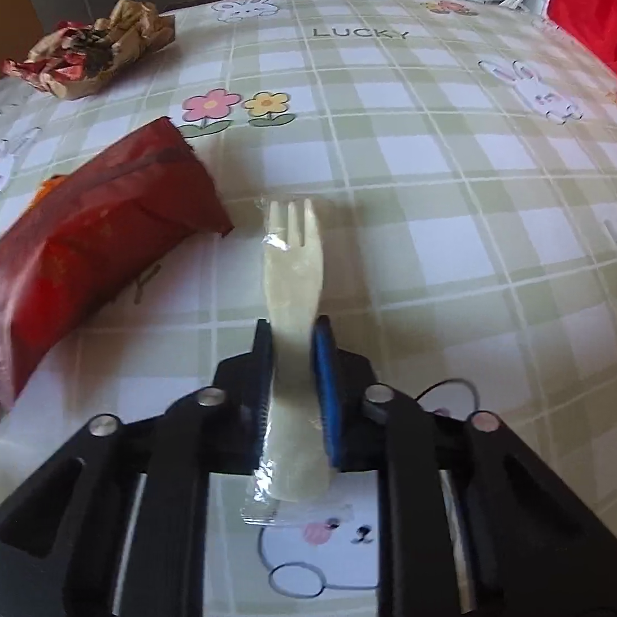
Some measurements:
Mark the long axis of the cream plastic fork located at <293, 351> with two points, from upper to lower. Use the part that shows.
<292, 199> and <294, 500>

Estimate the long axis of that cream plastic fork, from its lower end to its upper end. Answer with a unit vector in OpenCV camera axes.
x=-0.02, y=-0.95, z=0.33

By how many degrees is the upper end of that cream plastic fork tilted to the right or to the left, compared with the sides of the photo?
0°

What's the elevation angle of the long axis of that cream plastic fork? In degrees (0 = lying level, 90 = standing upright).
3°

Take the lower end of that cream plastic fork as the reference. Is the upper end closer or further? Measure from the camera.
further

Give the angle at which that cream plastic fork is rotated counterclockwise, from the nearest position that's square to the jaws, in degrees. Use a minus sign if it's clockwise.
0

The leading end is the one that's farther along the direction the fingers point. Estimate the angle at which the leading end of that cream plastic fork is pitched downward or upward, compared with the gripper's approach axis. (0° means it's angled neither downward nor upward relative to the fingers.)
upward by 46°

